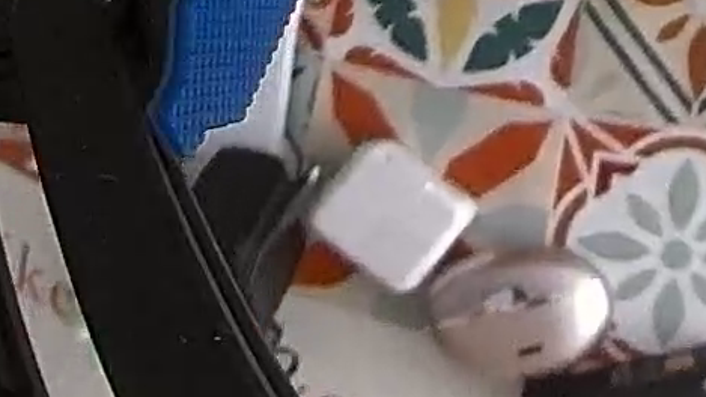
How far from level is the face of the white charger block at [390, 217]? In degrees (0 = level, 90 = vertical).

4°

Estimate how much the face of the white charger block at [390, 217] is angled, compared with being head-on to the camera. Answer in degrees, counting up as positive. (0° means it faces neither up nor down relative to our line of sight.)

-8

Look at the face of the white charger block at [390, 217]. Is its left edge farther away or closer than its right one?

farther away

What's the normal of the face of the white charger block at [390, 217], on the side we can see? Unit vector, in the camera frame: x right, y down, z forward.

x=-0.23, y=0.11, z=-0.97

